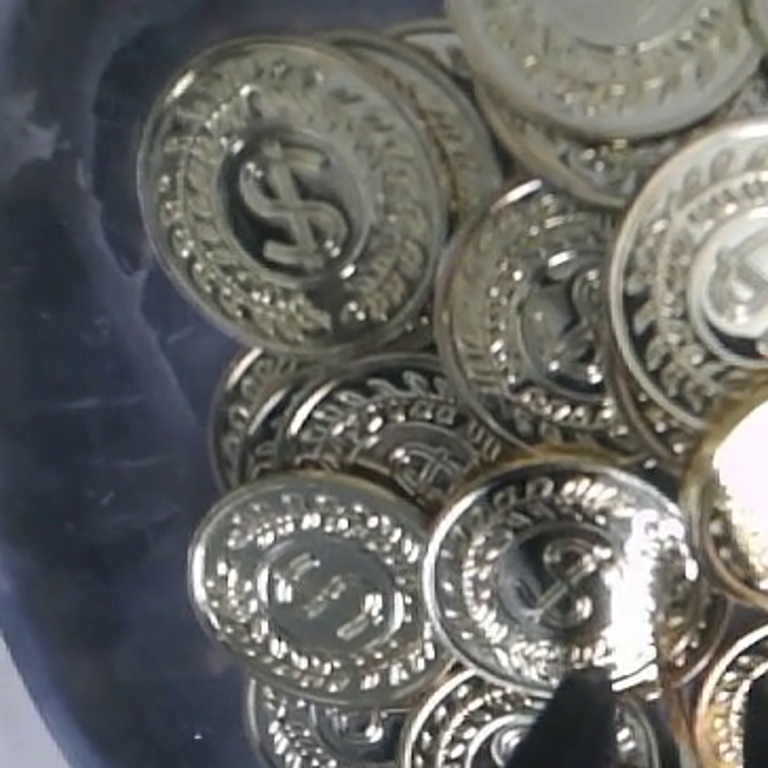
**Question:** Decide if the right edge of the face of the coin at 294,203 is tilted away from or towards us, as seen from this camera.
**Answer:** towards

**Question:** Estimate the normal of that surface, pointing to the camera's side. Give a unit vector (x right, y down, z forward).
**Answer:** x=-0.33, y=0.22, z=-0.92

